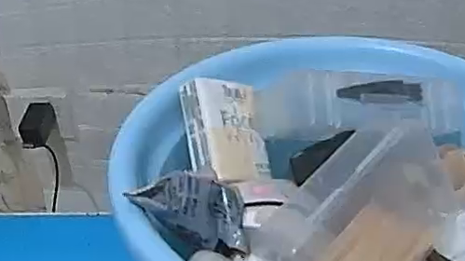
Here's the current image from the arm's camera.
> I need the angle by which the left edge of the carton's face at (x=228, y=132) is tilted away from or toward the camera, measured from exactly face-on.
45 degrees toward the camera.
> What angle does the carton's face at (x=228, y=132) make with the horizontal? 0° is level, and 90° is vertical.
51 degrees.
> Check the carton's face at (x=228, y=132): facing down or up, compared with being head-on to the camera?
Up.
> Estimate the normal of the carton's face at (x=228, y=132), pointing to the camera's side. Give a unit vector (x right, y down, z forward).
[0.67, -0.36, -0.65]
